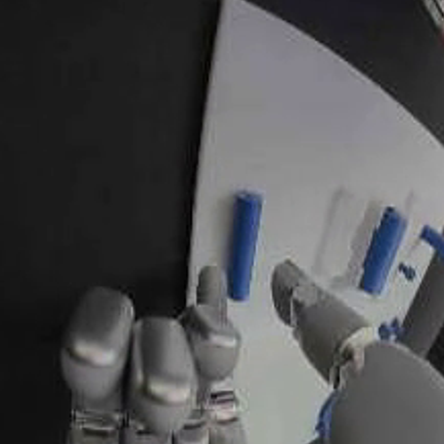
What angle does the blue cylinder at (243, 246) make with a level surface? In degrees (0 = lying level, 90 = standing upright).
2°
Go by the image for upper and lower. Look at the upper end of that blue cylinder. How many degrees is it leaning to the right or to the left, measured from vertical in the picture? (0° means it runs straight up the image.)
to the right by 6°
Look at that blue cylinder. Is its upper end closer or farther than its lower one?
closer
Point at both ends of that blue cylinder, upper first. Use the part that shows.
(249, 191) and (237, 300)
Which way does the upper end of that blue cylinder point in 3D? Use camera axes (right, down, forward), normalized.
[0.09, -0.95, -0.29]
